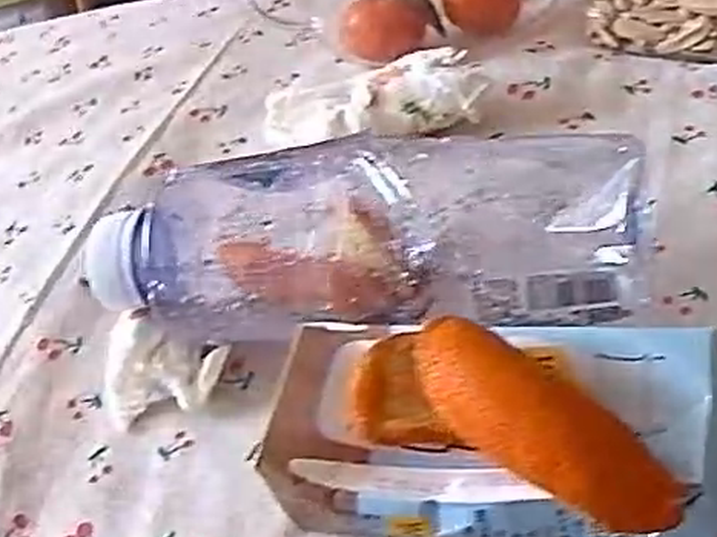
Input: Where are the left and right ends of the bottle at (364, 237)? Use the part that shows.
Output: (83, 270) and (648, 211)
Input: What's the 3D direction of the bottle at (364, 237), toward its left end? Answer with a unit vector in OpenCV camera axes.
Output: x=-0.95, y=0.09, z=0.28
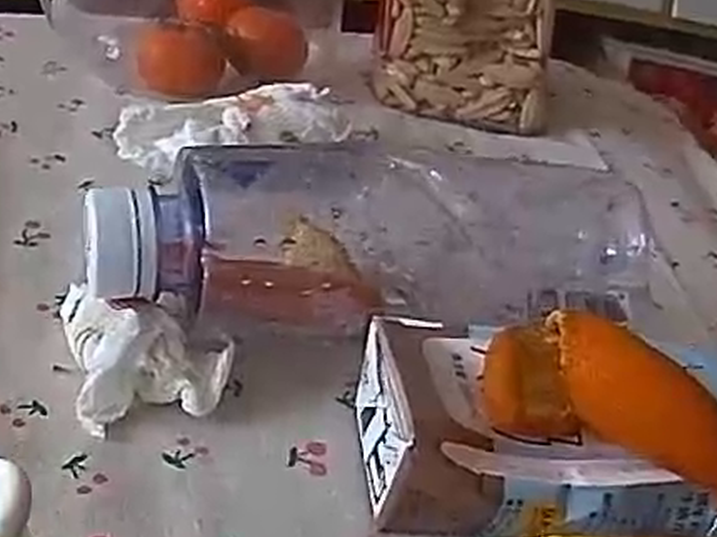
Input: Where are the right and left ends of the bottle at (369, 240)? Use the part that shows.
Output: (651, 247) and (82, 246)
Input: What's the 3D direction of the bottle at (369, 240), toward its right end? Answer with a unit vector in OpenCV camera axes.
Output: x=0.95, y=-0.02, z=0.31
